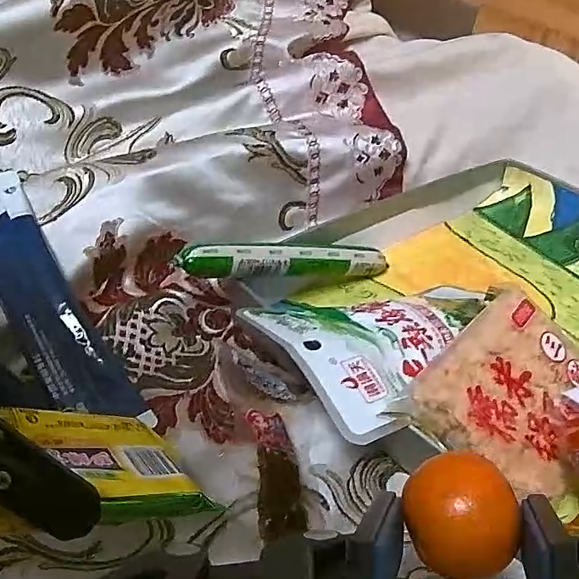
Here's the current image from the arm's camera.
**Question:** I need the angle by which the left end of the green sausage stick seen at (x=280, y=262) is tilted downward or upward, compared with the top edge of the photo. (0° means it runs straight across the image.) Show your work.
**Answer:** Ends: left (x=174, y=261); right (x=387, y=264)
Result: Upward by 1°

